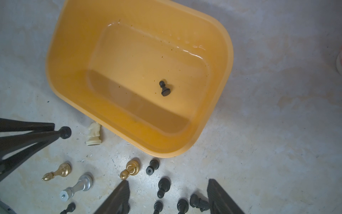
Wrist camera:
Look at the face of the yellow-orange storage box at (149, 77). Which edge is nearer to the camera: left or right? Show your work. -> Normal (right, down, forward): x=-0.17, y=-0.03, z=-0.98
Result: the right edge
